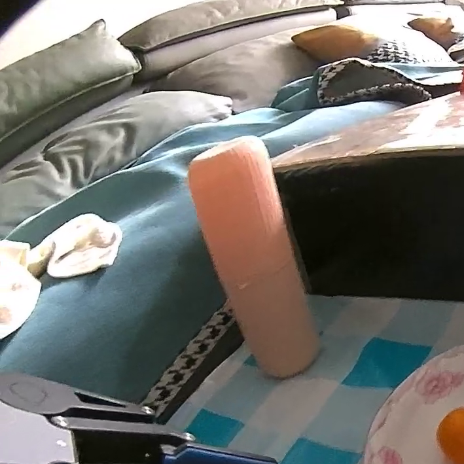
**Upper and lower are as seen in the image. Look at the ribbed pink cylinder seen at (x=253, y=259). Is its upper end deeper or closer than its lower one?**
Closer.

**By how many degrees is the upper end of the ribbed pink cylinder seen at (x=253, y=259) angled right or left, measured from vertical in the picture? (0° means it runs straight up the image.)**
19 deg left.

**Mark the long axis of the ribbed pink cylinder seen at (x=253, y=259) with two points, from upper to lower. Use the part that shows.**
(x=219, y=144) and (x=296, y=373)

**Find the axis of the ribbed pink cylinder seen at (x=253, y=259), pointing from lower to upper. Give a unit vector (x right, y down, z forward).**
x=-0.35, y=-0.90, z=-0.27

